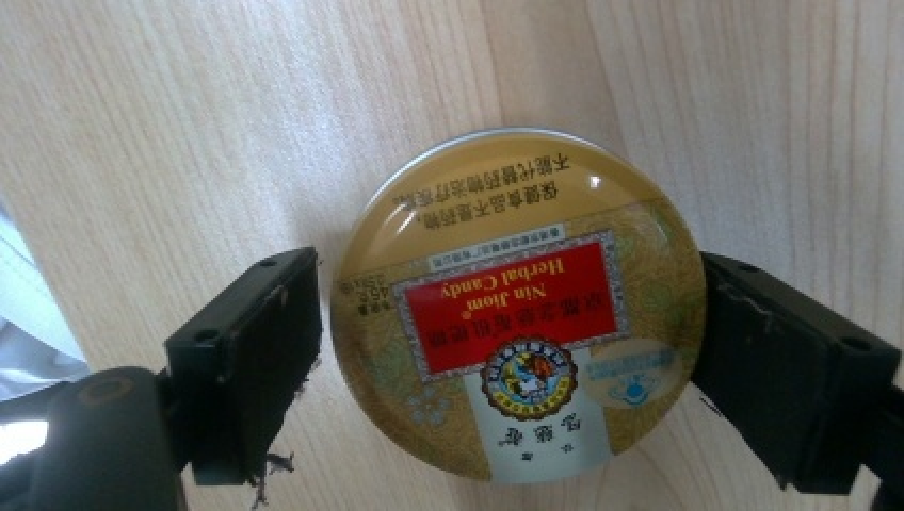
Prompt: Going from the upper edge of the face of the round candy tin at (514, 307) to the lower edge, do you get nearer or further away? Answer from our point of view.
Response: further away

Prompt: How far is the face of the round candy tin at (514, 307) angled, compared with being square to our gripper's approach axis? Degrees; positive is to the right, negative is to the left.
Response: -2

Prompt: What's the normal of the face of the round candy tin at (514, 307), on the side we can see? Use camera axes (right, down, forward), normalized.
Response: x=-0.03, y=0.26, z=-0.97

